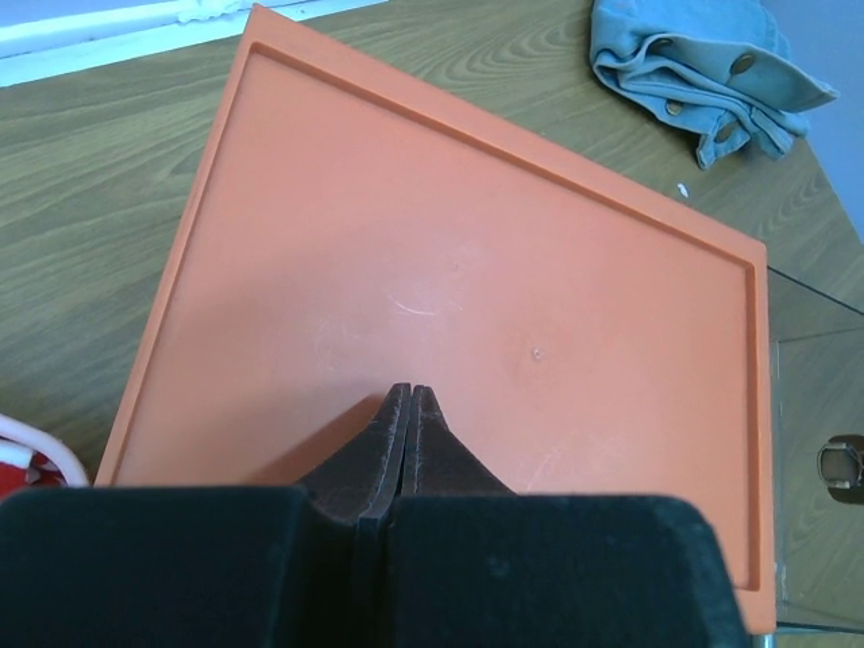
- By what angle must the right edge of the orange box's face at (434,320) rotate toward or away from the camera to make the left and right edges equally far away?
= turn it 26 degrees toward the camera
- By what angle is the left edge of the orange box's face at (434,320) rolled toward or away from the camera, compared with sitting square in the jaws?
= 25 degrees toward
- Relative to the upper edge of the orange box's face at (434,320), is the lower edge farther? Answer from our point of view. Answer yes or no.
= no
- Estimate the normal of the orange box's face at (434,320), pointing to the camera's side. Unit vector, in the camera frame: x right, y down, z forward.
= x=0.42, y=-0.20, z=-0.89
